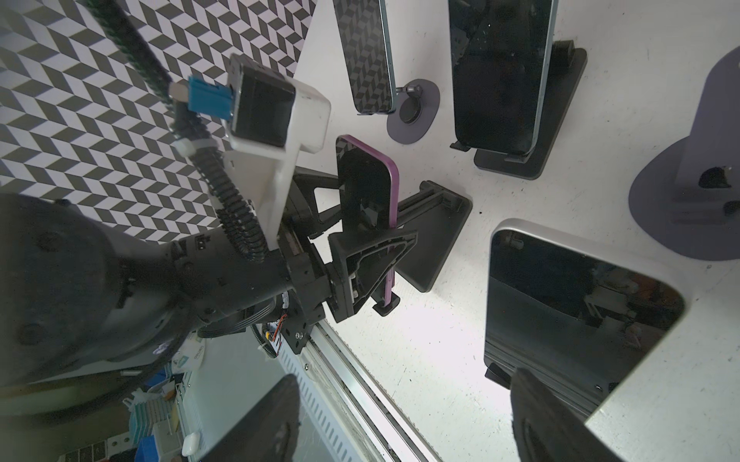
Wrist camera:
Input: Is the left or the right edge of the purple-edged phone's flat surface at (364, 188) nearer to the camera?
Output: right
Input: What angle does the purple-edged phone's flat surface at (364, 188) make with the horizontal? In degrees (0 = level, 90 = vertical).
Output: 30 degrees
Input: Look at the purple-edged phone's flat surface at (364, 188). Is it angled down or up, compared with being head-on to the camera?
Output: down
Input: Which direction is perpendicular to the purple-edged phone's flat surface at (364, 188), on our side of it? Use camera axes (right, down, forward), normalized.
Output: [-0.76, 0.32, -0.57]
